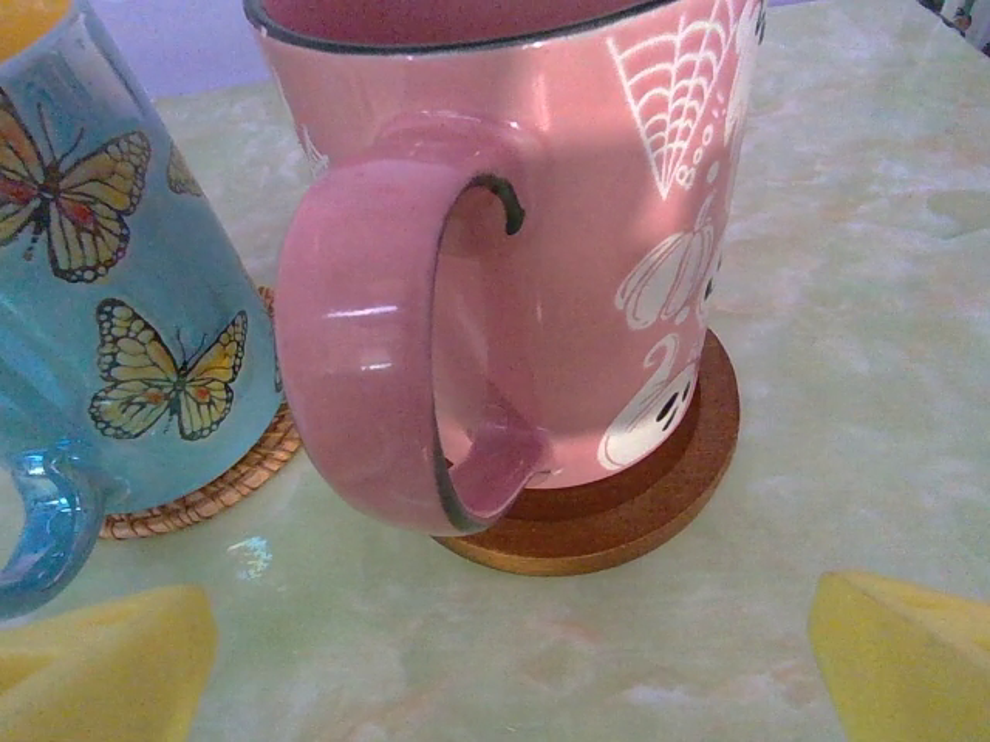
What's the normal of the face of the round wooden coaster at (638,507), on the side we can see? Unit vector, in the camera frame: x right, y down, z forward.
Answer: [-0.13, -0.62, -0.78]
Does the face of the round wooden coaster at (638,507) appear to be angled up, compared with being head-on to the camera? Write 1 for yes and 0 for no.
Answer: 1
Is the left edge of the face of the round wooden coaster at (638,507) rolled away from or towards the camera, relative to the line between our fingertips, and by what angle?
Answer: Away by 6 degrees
